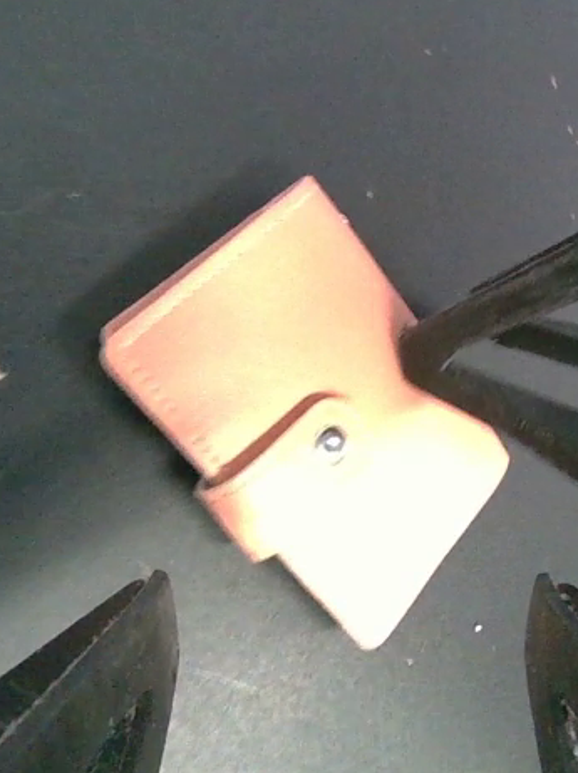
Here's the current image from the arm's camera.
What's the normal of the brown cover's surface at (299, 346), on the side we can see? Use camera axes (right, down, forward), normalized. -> x=0.47, y=-0.09, z=-0.88
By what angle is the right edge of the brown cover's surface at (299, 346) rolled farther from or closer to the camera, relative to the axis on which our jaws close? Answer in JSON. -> {"direction": "farther", "degrees": 34}
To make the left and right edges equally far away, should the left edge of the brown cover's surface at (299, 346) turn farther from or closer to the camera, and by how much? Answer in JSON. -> {"turn": "farther", "degrees": 29}
